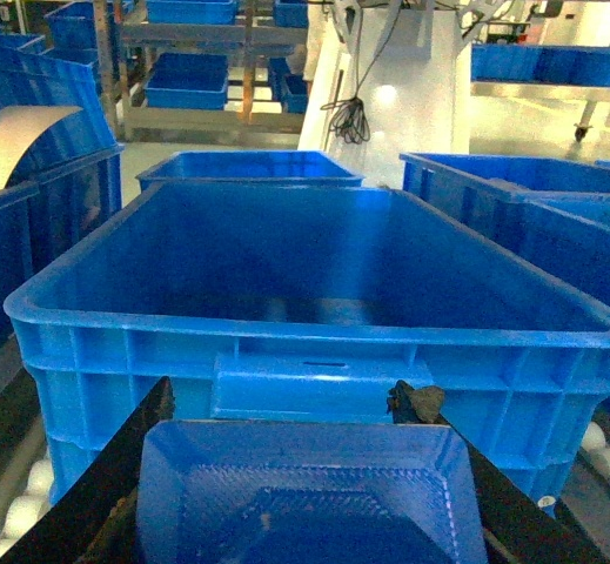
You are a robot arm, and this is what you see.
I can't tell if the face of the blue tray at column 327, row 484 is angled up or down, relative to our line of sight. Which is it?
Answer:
Up.
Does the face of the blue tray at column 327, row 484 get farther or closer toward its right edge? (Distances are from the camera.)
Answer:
Farther.
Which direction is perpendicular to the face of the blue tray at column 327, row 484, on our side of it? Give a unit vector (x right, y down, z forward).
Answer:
(0.16, -0.62, -0.77)
